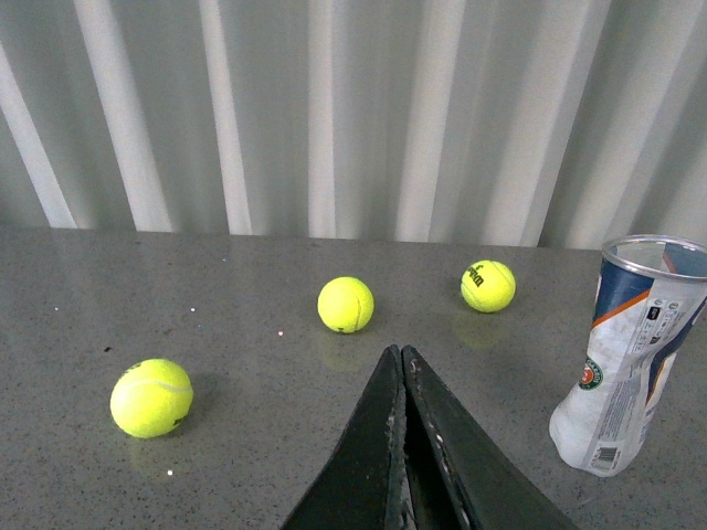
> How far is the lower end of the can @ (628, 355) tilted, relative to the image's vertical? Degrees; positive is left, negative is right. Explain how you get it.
Ends: lower (587, 474); upper (668, 235)
Result: 19
